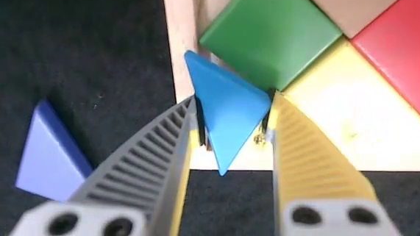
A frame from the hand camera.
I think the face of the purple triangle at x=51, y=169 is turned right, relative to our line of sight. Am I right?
no
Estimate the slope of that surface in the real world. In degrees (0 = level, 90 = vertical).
3°
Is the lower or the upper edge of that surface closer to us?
the upper edge
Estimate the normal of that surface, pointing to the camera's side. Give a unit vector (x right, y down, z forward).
[-0.08, 0.58, -0.81]
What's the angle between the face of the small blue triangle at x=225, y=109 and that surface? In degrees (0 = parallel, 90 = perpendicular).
4°
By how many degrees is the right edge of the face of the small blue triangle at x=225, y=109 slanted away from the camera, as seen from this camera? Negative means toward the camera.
-6
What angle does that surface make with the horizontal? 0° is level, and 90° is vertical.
3°
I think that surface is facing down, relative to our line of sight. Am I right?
yes
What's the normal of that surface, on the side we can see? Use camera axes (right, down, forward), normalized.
[-0.13, 0.53, -0.83]
